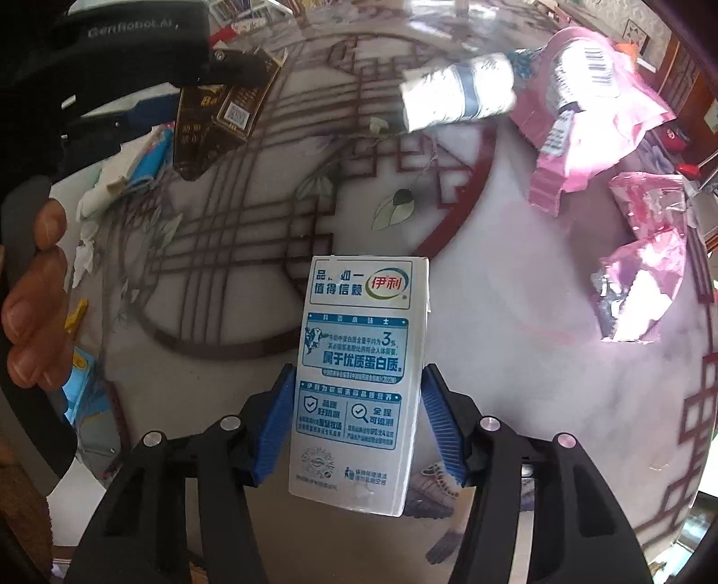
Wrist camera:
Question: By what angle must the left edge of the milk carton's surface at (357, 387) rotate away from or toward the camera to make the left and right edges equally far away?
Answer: turn it toward the camera by 15 degrees

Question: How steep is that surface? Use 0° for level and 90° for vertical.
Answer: 1 degree

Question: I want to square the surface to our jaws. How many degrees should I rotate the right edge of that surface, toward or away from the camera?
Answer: turn it away from the camera by 15 degrees

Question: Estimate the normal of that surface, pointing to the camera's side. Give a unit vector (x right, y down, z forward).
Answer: (-0.25, -0.24, -0.94)

